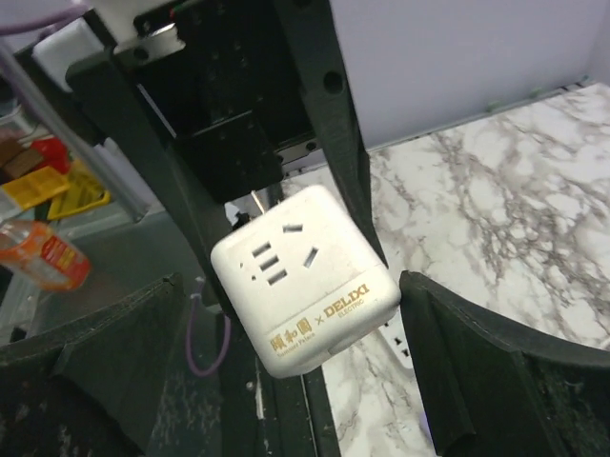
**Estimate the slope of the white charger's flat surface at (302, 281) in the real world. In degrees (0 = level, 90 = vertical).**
18°

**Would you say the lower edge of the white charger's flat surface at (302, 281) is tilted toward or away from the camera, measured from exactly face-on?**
toward

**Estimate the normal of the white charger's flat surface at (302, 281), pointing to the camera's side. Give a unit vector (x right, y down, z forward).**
(-0.18, -0.35, -0.92)

